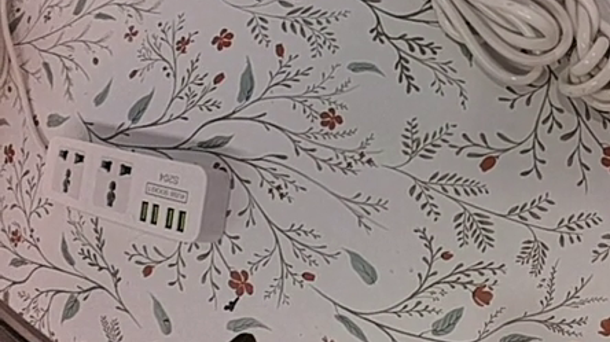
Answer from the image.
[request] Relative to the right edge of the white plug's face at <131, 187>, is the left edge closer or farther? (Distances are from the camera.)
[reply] farther
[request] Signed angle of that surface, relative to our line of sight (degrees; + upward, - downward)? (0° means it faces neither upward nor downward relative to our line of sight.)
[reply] 6
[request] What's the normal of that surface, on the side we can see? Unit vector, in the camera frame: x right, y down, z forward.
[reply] (-0.33, -0.10, -0.94)
